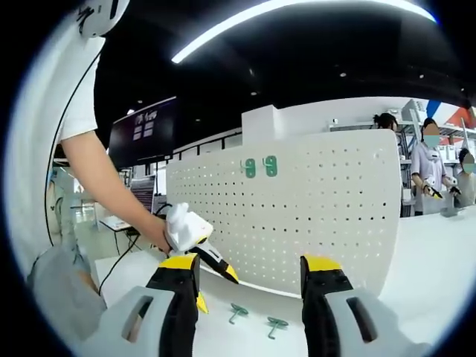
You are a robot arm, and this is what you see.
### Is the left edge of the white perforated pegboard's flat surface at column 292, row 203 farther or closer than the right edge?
Farther.

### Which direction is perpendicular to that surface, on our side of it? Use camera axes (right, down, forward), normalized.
(-0.58, -0.01, -0.82)

